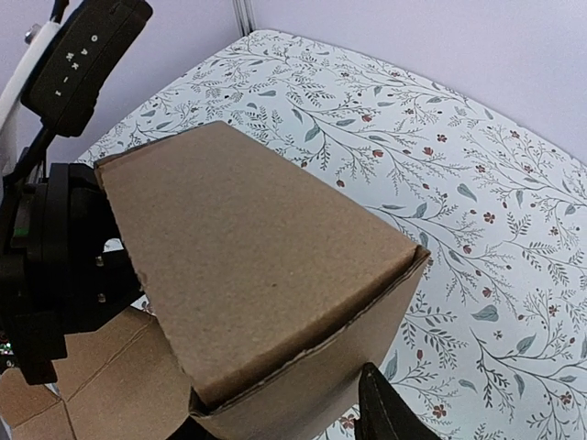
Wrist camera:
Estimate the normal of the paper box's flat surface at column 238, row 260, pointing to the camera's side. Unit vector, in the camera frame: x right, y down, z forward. x=0.04, y=-0.79, z=-0.62
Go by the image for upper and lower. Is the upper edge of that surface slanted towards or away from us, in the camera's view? Away from us
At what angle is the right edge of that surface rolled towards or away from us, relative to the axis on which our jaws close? 4 degrees away from us
